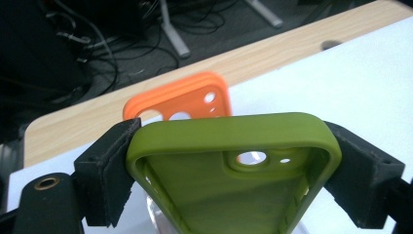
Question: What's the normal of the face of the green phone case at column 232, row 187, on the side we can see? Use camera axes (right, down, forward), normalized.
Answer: (-0.01, 0.64, -0.77)

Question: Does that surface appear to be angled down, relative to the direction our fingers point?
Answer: Yes.

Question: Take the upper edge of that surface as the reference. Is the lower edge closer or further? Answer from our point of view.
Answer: Further.

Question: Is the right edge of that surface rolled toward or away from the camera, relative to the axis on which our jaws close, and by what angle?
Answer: 0 degrees.

